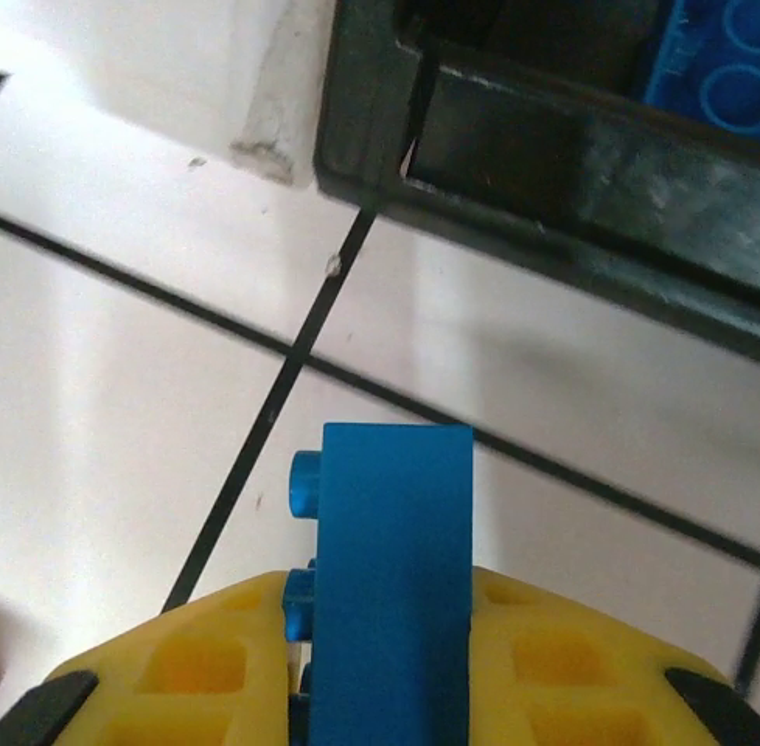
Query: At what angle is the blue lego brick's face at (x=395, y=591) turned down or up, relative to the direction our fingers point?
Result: 40° up
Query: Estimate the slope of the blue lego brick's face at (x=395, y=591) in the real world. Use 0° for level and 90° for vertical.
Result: 6°
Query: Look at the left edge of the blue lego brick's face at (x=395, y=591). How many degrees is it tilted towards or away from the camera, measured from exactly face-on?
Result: 4° towards the camera
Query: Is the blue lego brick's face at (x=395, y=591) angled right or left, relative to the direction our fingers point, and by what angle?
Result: 2° right
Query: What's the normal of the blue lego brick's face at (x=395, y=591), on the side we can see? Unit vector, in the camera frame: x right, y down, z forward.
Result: x=0.04, y=-0.25, z=-0.97
